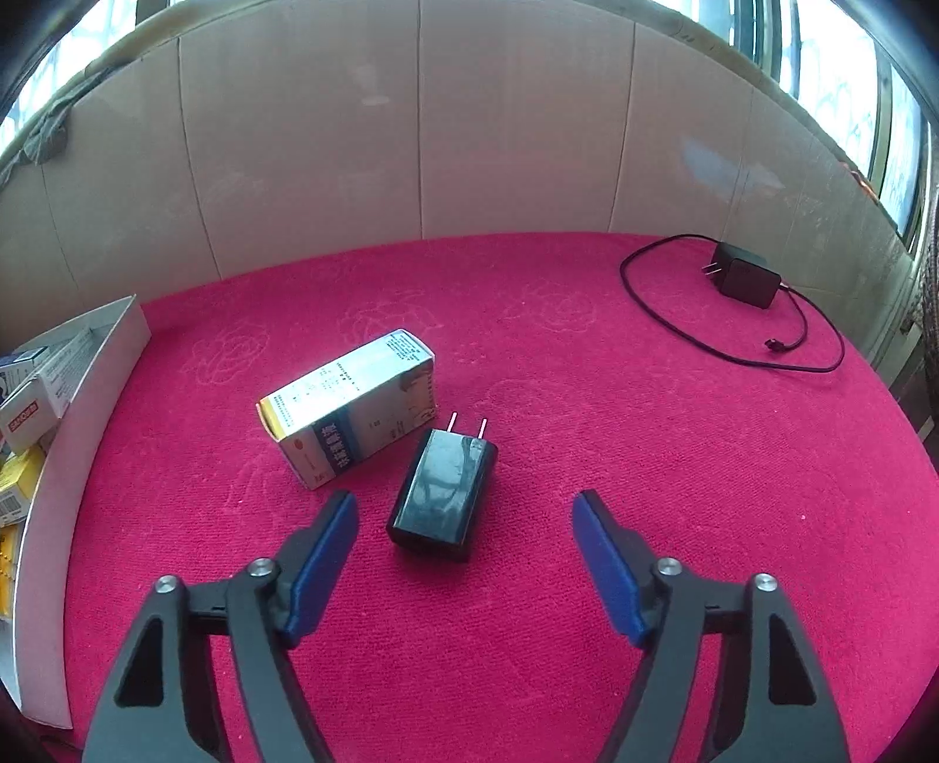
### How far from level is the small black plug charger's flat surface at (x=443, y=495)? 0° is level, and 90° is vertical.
2 degrees.

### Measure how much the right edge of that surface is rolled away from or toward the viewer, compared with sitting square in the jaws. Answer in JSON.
{"direction": "away", "degrees": 1}

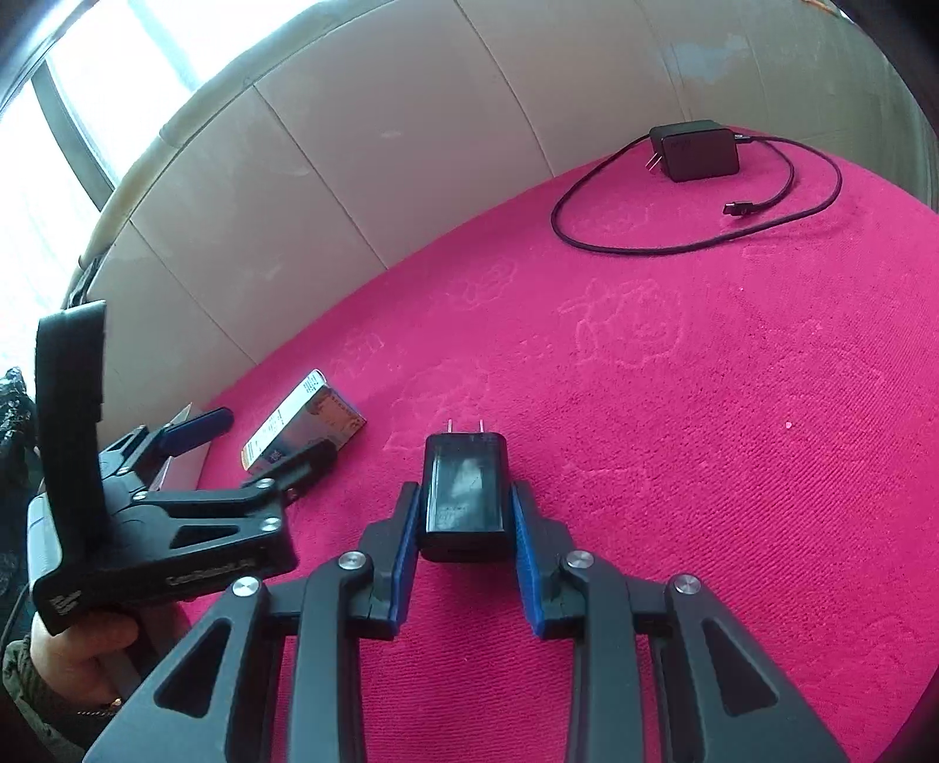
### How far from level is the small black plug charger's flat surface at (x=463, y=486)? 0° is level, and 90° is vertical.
26 degrees.

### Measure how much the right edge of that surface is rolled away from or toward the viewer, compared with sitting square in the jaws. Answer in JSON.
{"direction": "toward", "degrees": 4}

